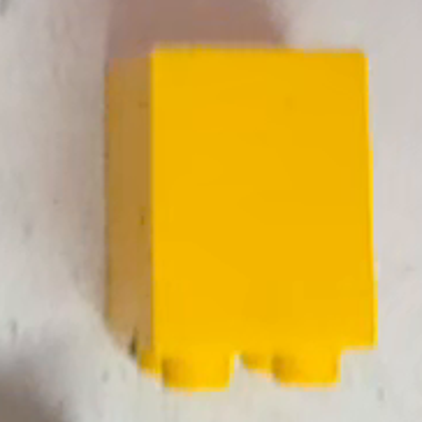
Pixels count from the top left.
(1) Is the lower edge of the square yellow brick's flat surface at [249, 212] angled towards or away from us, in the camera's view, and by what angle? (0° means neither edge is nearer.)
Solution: away from us by 2 degrees
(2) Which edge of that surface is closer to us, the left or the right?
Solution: the left edge
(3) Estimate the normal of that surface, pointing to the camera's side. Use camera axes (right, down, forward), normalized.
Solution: (0.26, 0.03, -0.97)
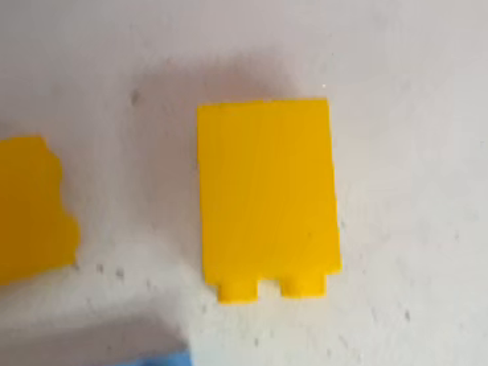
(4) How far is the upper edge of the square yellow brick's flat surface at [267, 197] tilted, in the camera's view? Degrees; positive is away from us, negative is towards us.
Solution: 5
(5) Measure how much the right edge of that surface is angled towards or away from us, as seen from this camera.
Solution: away from us by 4 degrees
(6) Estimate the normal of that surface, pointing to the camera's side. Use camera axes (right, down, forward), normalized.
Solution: (0.04, -0.10, -0.99)
